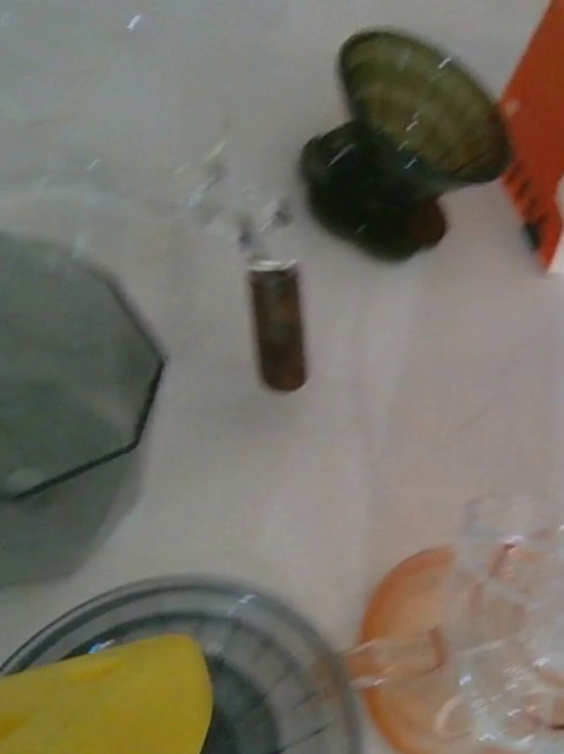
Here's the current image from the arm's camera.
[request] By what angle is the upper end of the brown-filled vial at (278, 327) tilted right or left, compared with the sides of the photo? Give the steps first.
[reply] Ends: upper (271, 261); lower (286, 391)
Result: 7° left.
